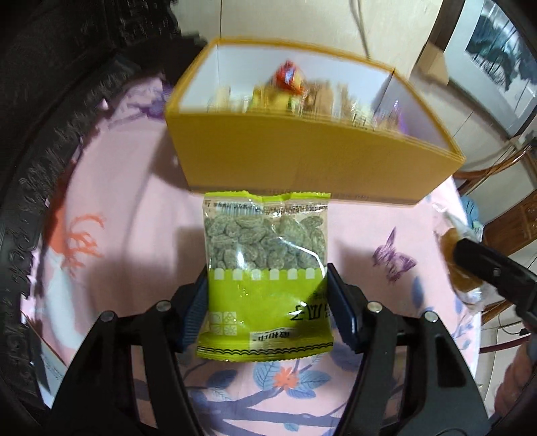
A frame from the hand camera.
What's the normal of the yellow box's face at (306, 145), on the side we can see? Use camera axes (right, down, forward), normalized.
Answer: (0.01, 0.91, -0.41)
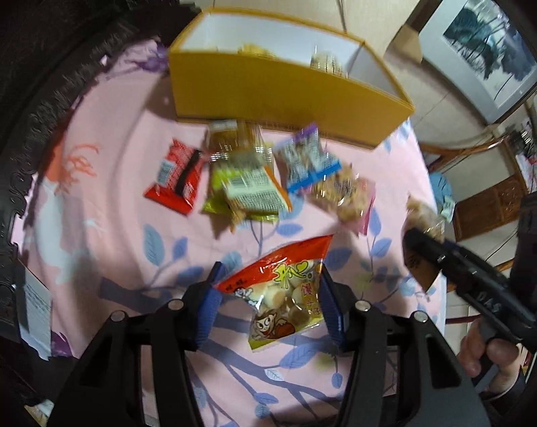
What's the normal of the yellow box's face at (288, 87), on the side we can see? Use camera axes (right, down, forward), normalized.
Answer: (0.01, 0.95, -0.32)
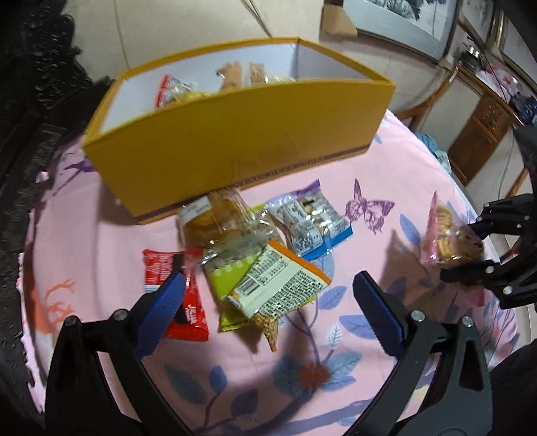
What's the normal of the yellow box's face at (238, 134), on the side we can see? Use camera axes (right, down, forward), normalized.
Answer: (0.40, 0.80, -0.44)
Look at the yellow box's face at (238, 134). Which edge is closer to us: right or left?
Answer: Left
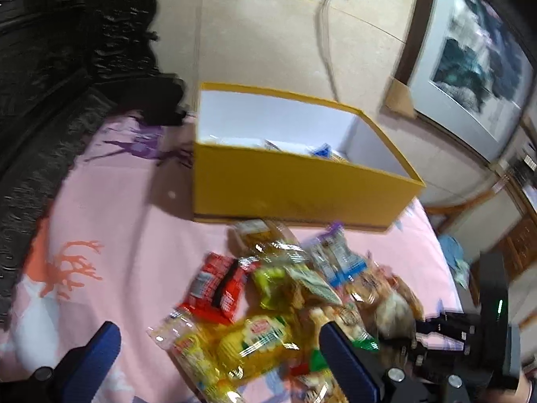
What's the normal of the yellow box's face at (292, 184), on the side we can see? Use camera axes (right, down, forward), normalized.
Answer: (0.14, 0.72, -0.68)
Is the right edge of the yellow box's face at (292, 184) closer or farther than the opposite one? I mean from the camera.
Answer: Farther
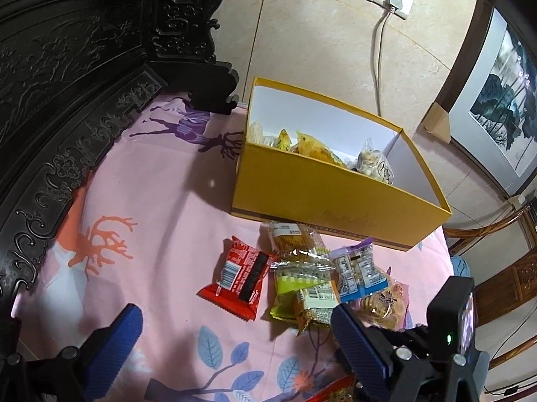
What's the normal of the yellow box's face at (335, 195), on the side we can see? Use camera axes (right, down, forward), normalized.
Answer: (-0.04, 0.75, -0.66)
